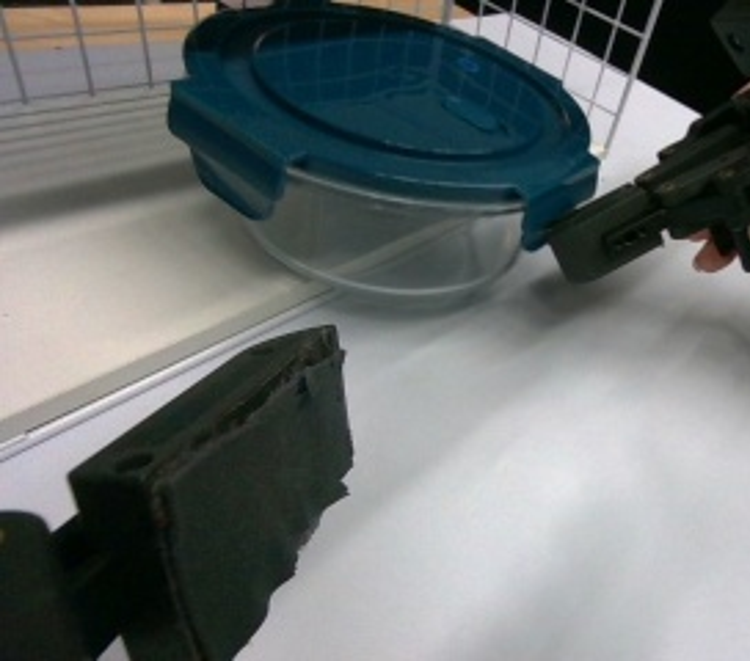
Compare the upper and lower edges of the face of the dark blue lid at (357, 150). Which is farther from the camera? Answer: upper
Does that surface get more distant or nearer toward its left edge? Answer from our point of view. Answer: nearer
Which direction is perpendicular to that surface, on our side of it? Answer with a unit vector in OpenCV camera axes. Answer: x=0.07, y=-0.71, z=-0.71
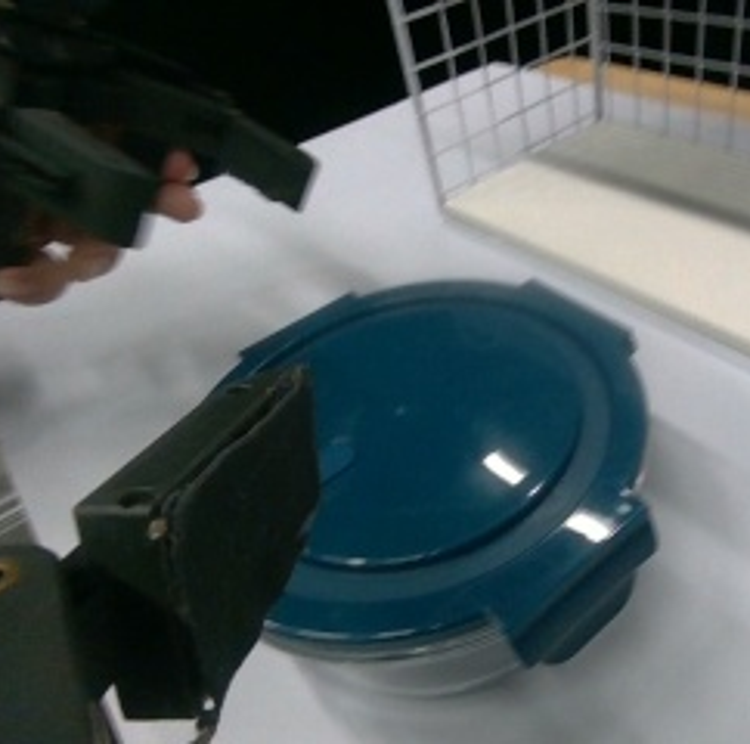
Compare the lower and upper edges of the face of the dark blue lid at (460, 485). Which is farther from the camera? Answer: upper
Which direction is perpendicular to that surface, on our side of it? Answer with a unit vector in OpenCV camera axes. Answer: x=-0.26, y=-0.74, z=-0.62
